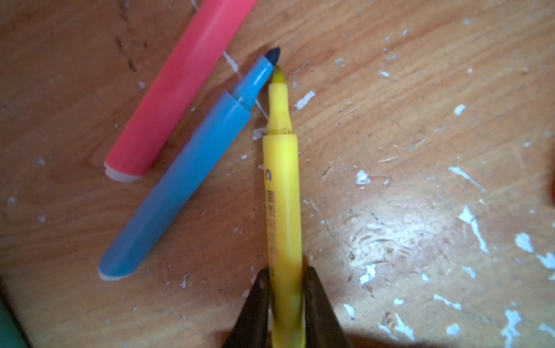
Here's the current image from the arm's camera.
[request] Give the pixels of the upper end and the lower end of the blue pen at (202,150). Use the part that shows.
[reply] (280,48) and (104,280)
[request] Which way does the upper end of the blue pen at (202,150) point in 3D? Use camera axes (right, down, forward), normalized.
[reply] [0.65, -0.75, -0.13]
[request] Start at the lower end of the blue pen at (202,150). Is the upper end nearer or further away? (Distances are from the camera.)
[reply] nearer
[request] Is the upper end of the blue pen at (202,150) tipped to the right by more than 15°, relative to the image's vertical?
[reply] yes
